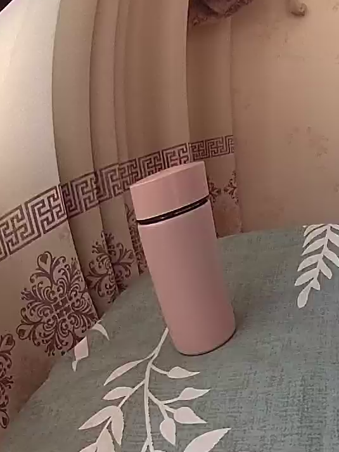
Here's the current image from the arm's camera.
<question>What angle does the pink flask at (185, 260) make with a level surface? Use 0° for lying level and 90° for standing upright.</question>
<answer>90°</answer>
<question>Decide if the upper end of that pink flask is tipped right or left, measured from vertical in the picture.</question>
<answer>Left</answer>
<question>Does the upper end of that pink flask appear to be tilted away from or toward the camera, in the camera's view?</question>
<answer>Toward</answer>
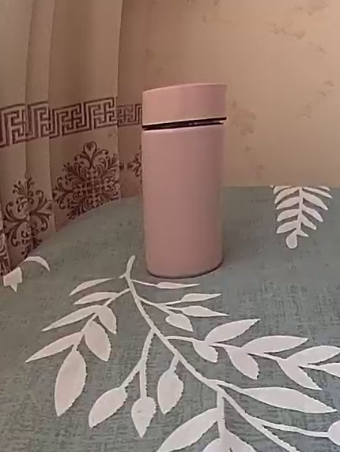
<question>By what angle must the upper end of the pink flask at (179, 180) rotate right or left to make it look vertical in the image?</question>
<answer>Turn it 1° right</answer>
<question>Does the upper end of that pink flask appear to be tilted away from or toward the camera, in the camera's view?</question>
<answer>Toward</answer>
